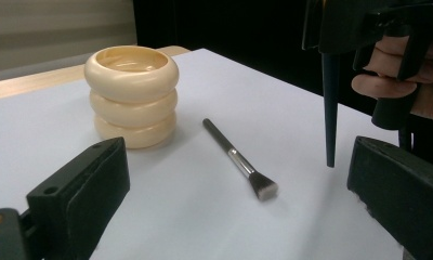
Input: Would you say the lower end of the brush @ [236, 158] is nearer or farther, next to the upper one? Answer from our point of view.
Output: nearer
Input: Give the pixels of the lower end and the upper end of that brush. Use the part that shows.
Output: [272, 198] and [203, 120]
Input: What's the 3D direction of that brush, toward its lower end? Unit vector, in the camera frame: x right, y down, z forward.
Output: [0.49, 0.54, -0.69]
